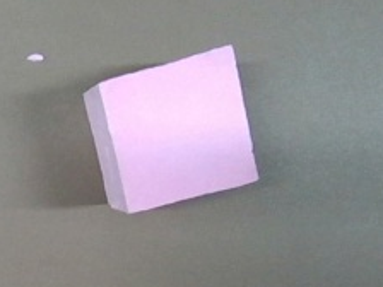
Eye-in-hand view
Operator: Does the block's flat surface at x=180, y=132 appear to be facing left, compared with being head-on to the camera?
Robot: no
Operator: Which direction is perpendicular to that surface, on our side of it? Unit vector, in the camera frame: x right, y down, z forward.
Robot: x=0.26, y=0.01, z=-0.97
